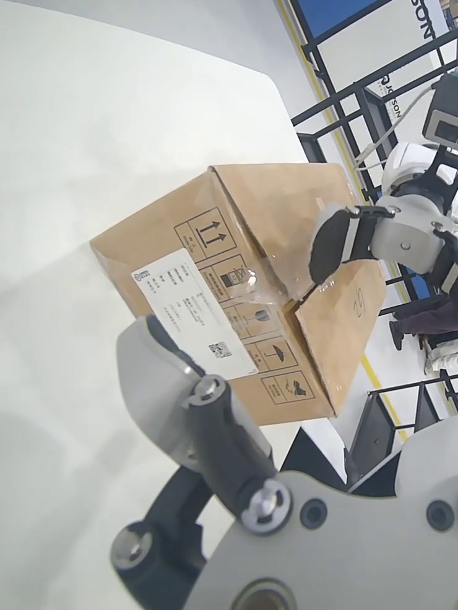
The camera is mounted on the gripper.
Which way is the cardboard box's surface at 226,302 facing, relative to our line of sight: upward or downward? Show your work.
Normal (right, down, forward): [-0.56, 0.41, -0.72]
Result: downward
